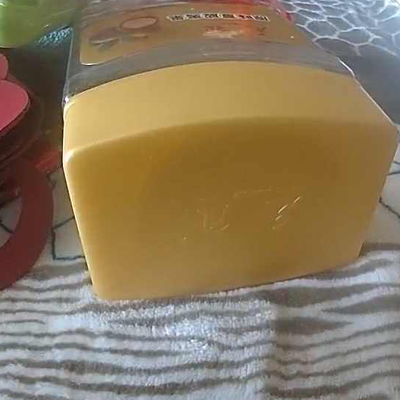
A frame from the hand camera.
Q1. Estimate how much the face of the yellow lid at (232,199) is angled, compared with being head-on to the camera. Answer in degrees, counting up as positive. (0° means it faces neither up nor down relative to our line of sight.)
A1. -39

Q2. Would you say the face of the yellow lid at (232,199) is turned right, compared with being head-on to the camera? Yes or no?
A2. Yes

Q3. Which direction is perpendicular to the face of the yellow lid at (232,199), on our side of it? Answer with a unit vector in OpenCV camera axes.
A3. x=0.19, y=0.61, z=-0.77

